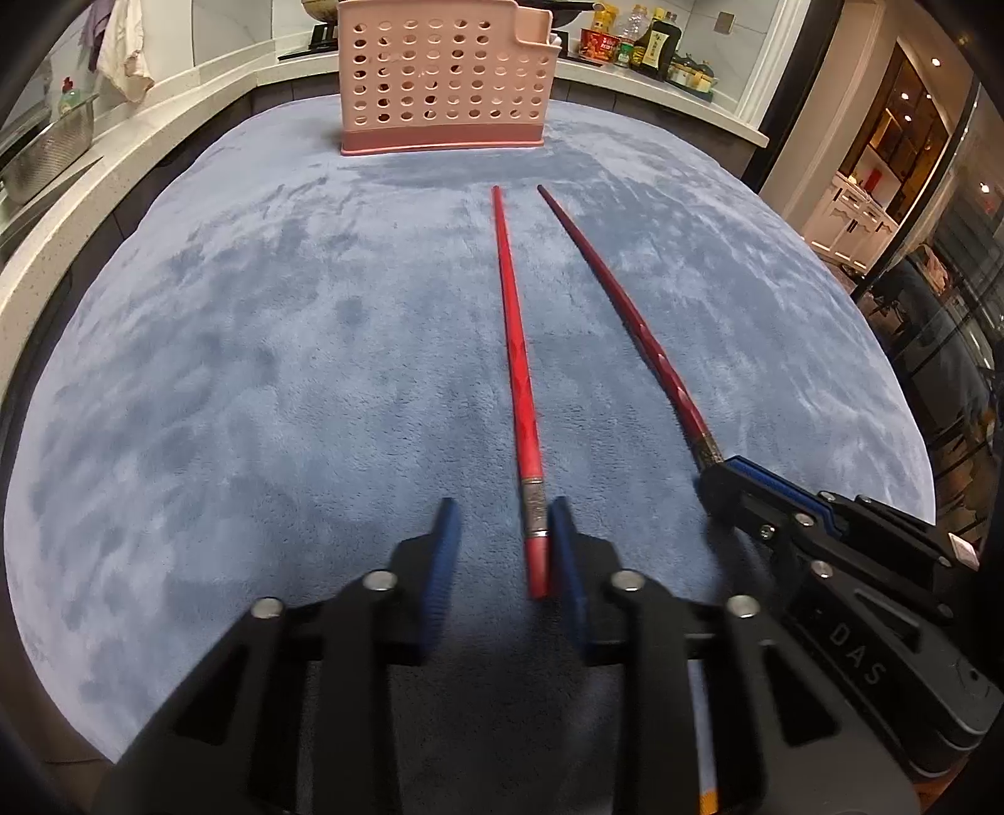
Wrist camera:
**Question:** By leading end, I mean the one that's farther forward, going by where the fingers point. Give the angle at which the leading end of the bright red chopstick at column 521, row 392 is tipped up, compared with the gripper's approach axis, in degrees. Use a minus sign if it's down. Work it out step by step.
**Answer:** Ends: upper column 495, row 186; lower column 543, row 599
Axis, lower to upper (right, down, forward): x=-0.07, y=-0.85, z=0.52
Fingers: x=-0.01, y=-0.27, z=0.96
Result: 43

